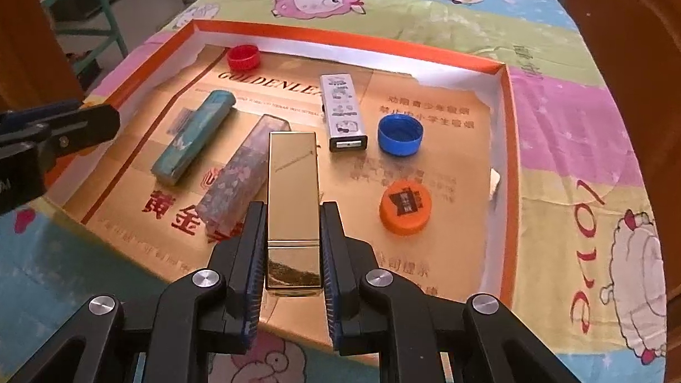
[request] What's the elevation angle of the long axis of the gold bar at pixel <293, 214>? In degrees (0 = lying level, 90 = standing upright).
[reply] 10 degrees.
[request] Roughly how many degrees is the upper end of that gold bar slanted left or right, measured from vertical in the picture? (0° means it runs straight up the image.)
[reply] Left by 1 degree.
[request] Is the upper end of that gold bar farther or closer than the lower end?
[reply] Farther.
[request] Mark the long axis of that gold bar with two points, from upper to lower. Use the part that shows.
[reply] <292, 131> and <293, 295>
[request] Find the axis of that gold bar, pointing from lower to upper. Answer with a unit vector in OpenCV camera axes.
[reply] [-0.08, -0.91, 0.40]
